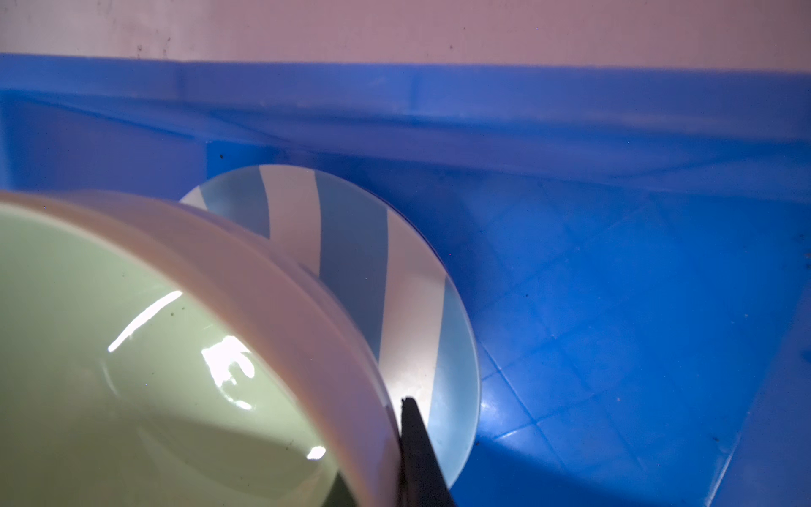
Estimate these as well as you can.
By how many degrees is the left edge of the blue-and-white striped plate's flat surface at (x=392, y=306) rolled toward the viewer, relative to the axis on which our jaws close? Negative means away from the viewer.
-18
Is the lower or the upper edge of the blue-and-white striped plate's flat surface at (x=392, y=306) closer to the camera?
upper
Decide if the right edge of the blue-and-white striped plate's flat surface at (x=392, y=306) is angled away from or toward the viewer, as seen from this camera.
toward
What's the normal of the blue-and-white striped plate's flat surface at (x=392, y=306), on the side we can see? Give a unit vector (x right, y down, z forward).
[-0.24, 0.25, -0.94]
